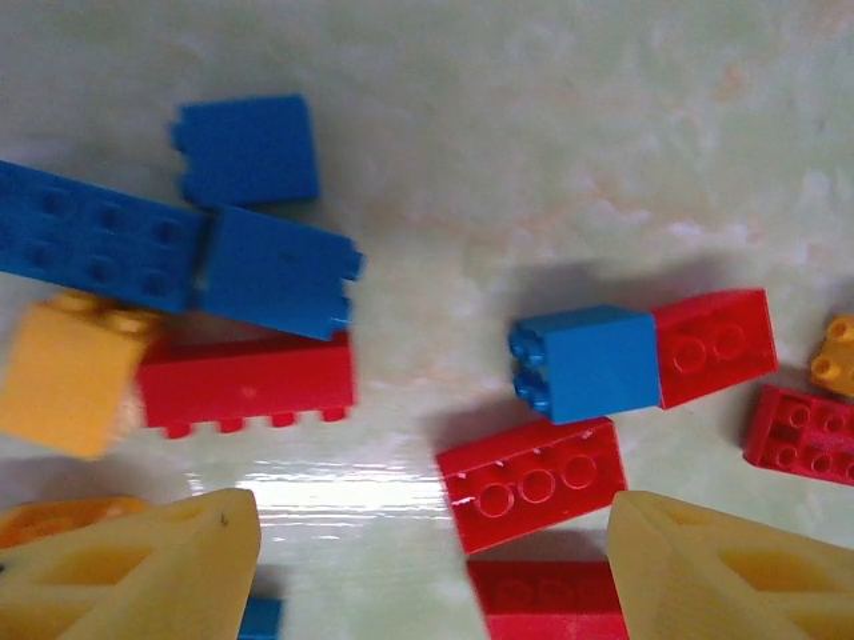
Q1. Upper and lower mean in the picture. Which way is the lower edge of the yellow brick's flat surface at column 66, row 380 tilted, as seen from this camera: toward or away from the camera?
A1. away

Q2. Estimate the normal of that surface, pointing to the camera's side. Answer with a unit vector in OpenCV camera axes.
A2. [0.12, 0.12, -0.98]

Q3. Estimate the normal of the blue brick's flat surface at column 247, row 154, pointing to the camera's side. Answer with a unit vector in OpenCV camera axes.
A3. [0.14, 0.12, -0.98]

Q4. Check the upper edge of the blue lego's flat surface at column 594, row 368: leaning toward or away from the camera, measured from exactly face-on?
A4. toward

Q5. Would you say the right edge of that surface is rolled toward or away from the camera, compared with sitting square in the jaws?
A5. away

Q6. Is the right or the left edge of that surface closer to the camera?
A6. left

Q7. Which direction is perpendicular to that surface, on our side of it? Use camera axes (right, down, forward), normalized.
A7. [0.13, 0.13, -0.98]

